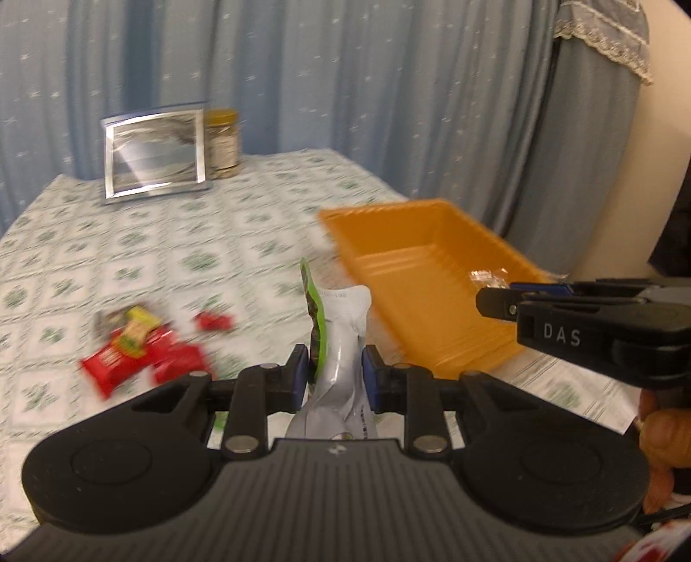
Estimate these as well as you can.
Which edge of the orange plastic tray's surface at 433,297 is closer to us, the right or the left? left
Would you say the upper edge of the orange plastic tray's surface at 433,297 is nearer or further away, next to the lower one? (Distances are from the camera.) further away
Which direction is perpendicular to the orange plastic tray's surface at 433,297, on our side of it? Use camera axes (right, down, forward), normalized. (0.11, -0.77, -0.62)
